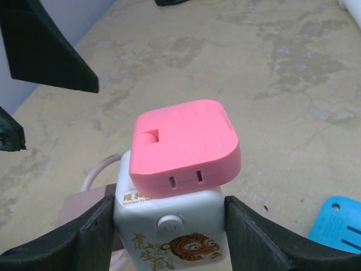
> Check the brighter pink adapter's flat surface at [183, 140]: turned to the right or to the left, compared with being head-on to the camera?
left
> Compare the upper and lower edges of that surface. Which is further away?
upper
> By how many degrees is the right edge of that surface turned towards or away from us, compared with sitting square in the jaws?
13° towards
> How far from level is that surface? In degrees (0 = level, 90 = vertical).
17°
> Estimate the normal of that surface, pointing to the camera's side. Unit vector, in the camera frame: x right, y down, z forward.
x=-0.22, y=-0.79, z=-0.57
